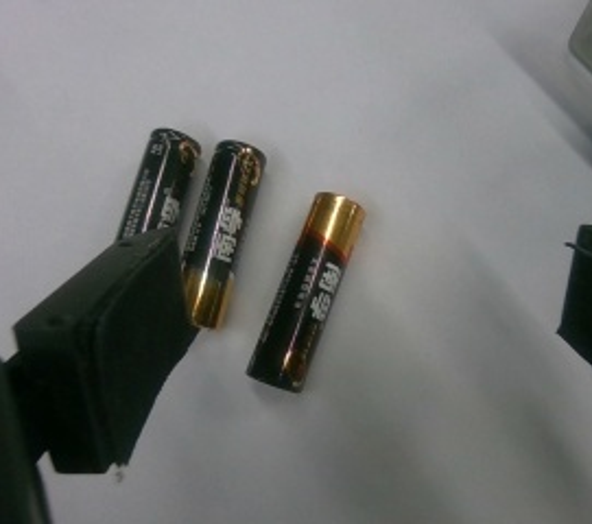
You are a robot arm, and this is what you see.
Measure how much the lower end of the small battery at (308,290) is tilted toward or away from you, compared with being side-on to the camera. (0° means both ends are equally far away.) 5° toward me
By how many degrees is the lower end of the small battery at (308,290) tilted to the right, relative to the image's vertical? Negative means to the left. -21
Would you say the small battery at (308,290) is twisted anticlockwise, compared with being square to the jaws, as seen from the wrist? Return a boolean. false
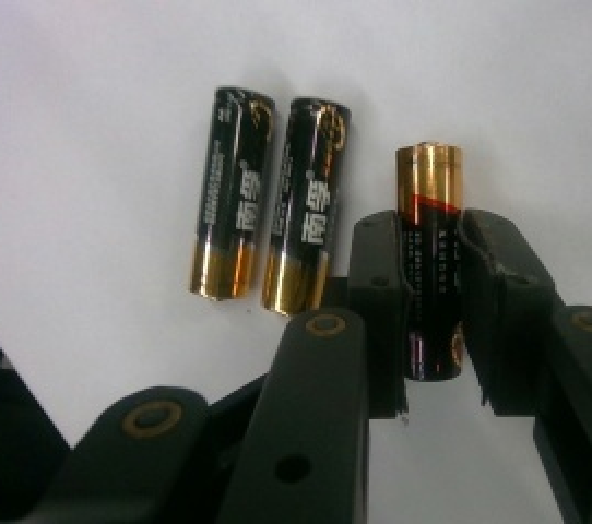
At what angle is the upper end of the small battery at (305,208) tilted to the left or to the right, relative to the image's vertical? 8° to the right
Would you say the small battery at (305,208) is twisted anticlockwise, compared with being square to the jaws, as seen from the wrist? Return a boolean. false
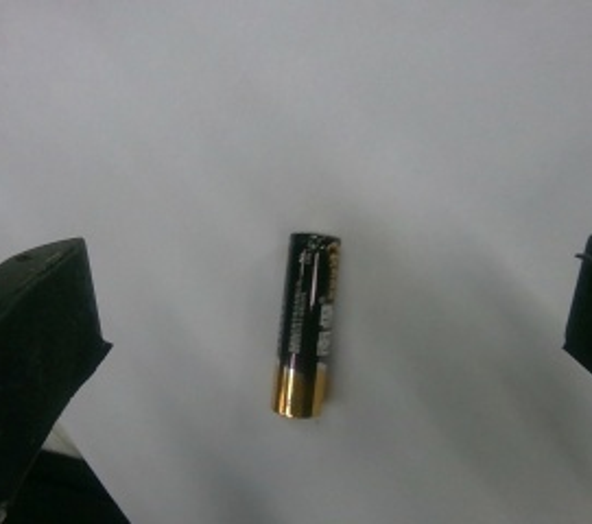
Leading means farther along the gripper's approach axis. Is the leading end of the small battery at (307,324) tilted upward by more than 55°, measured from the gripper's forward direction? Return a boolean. true
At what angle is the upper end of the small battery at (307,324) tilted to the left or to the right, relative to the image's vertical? 6° to the right
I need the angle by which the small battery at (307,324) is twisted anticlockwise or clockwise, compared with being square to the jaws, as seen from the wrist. 5° clockwise
